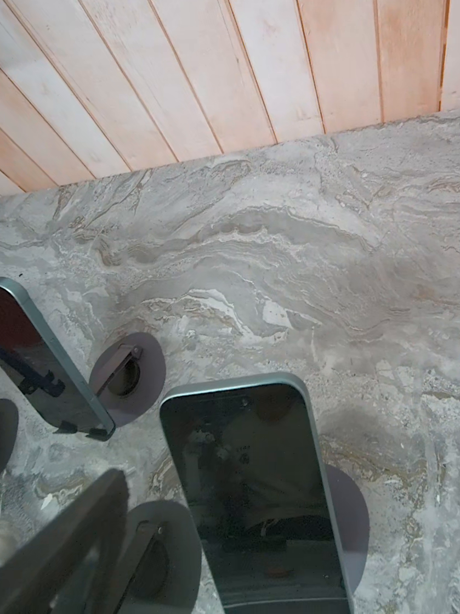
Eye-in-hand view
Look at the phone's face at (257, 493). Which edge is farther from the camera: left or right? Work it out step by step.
Normal (right, down, forward): [-0.23, 0.42, -0.88]
Result: Left.
